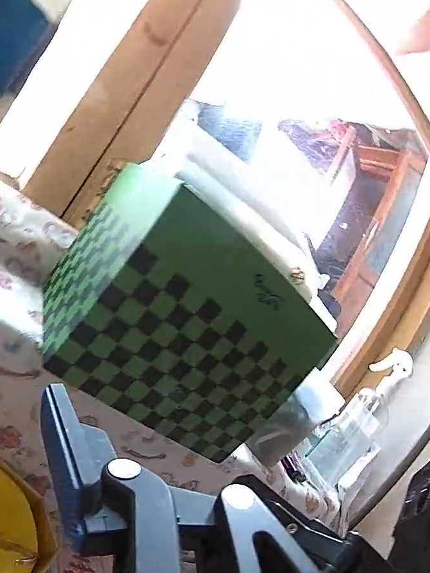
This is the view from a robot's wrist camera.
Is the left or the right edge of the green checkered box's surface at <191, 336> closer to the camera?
left
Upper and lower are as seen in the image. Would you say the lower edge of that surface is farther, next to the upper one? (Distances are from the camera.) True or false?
true
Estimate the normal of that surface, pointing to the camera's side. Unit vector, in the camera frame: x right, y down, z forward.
x=0.39, y=0.38, z=-0.84
